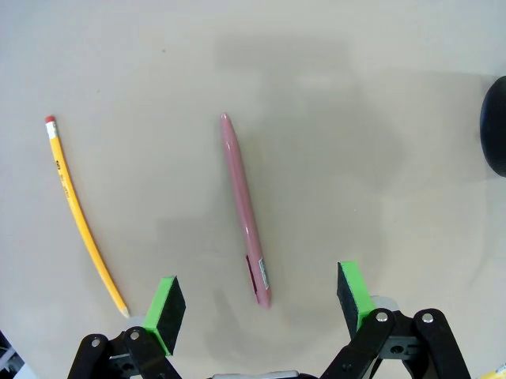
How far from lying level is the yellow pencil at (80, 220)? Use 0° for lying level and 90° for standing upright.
0°

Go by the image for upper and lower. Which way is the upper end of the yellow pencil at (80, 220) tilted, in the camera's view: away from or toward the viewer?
Toward the viewer

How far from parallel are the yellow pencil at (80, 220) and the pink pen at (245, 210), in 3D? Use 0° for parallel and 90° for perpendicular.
3°

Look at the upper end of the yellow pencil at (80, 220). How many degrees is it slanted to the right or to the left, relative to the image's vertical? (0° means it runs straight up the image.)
22° to the left

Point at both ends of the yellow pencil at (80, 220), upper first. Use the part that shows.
(47, 116) and (127, 317)

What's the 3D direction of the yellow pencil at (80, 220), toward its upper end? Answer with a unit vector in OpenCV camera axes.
(-0.23, -0.93, -0.27)

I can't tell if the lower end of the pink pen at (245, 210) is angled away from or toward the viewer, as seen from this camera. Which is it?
Away from the viewer

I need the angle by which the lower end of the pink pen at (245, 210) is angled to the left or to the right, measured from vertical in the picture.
12° to the right

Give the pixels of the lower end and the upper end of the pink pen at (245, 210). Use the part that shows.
(266, 308) and (225, 112)

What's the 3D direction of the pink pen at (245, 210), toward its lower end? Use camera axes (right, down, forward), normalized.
(0.19, 0.94, 0.27)

